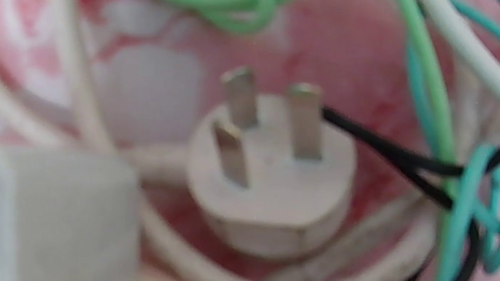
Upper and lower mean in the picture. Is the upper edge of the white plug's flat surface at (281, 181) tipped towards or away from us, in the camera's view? Away from us.
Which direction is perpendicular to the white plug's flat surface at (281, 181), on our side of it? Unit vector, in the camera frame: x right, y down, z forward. (-0.05, -0.50, -0.87)
